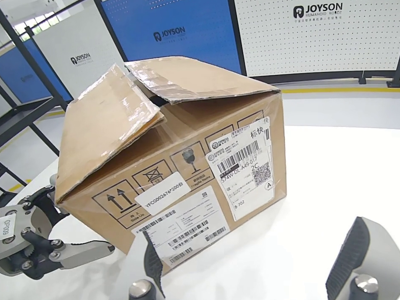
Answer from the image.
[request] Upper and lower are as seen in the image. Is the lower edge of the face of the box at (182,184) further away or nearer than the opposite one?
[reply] Further away.
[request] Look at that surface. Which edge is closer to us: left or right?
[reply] The left edge.
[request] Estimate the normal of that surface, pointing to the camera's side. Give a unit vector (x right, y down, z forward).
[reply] x=0.34, y=0.39, z=-0.86
